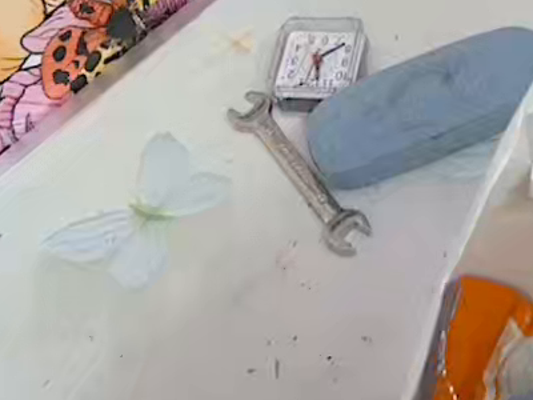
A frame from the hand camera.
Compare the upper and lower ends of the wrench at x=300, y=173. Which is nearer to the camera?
lower
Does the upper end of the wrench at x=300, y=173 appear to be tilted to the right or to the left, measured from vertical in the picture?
left
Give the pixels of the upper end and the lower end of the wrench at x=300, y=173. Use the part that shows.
x=243, y=98 and x=358, y=249
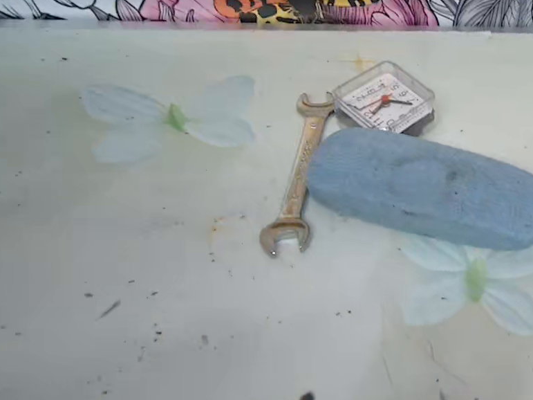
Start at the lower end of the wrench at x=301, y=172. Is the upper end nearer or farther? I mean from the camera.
farther
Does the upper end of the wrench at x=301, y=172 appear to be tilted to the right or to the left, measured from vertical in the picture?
right
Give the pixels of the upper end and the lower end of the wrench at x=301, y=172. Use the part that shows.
x=321, y=90 and x=279, y=257
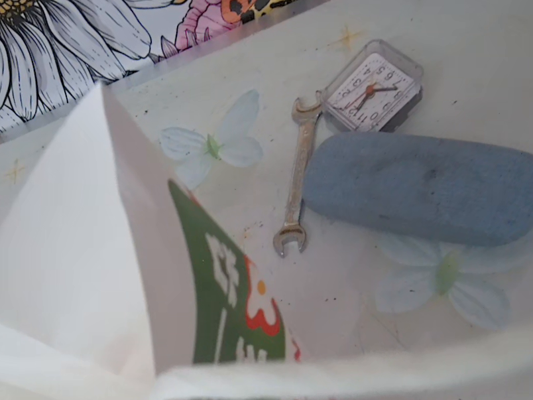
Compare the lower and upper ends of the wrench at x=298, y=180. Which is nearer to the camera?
lower
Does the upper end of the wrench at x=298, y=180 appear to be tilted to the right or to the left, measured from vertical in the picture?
right
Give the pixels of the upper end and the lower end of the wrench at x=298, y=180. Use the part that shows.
x=311, y=92 and x=287, y=257
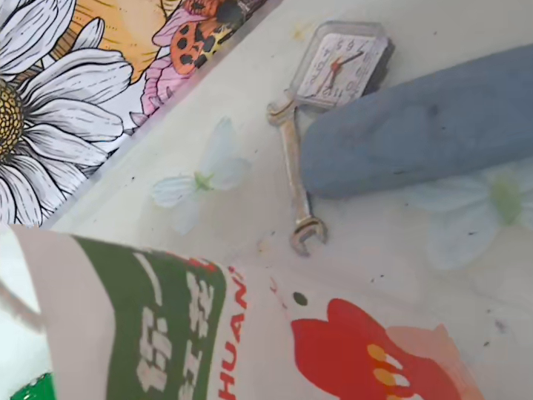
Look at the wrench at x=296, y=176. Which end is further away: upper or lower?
upper
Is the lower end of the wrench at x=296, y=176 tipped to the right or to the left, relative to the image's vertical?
right
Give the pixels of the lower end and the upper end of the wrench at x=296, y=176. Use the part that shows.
x=311, y=254 and x=280, y=94
